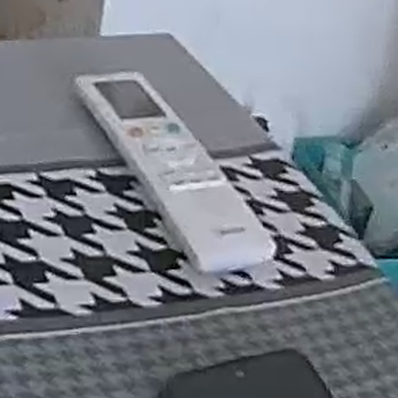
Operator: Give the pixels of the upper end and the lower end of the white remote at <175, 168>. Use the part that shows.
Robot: <93, 63> and <252, 277>
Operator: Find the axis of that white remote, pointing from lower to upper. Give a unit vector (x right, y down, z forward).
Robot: (-0.45, -0.56, 0.69)
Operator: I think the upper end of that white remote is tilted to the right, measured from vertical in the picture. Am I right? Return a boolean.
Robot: False
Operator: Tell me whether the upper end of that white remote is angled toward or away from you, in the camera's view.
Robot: Away.
